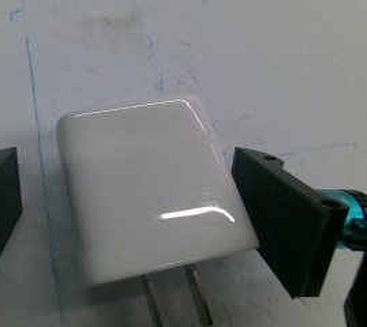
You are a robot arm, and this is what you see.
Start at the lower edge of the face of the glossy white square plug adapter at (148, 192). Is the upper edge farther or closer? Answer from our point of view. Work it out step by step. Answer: Normal (right, down, forward): [0.28, -0.39, -0.88]
Result: farther
